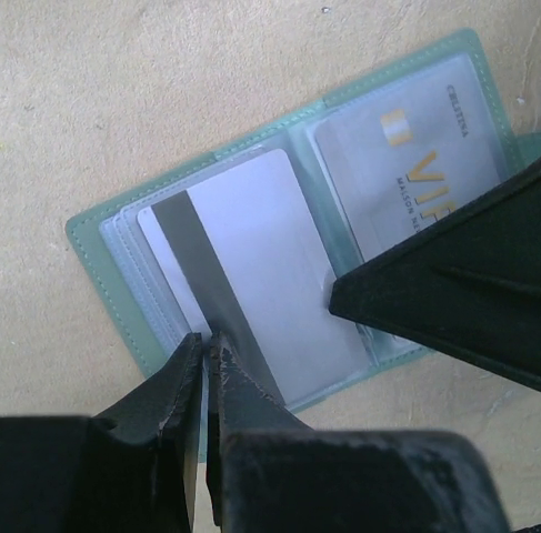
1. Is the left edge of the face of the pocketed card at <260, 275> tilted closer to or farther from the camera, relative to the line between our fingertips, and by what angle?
3 degrees closer to the camera
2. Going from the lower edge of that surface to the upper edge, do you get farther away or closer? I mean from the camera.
closer
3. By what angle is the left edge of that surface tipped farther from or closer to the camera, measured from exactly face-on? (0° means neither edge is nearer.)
7 degrees closer to the camera
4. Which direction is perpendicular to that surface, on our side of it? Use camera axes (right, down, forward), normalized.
[0.15, 0.14, -0.98]
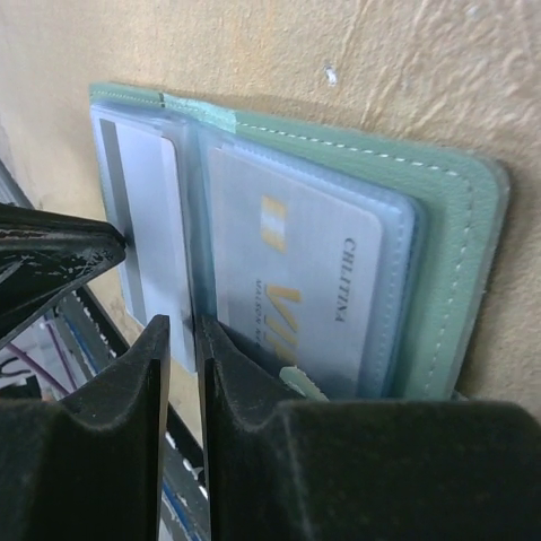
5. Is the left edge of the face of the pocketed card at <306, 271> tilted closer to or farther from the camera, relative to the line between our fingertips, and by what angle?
60 degrees farther from the camera
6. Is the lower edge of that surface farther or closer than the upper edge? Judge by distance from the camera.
farther
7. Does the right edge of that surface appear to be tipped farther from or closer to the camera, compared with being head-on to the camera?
closer to the camera
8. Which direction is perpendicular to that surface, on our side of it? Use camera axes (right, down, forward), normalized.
[-0.77, 0.29, -0.56]
